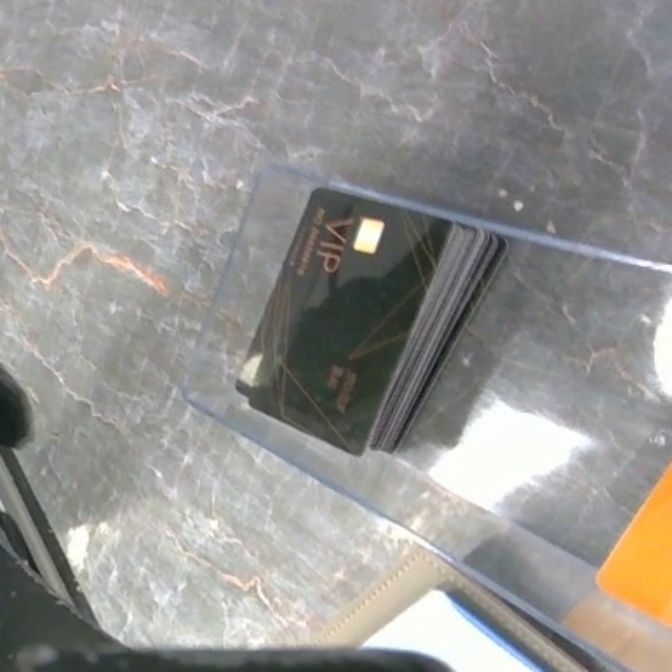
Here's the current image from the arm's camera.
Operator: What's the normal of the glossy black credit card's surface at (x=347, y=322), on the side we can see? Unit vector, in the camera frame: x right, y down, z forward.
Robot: [-0.54, -0.07, -0.84]
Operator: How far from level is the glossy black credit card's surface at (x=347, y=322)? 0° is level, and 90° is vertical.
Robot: 1°
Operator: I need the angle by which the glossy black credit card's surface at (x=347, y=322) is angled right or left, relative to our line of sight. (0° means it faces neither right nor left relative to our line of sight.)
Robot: left by 32°
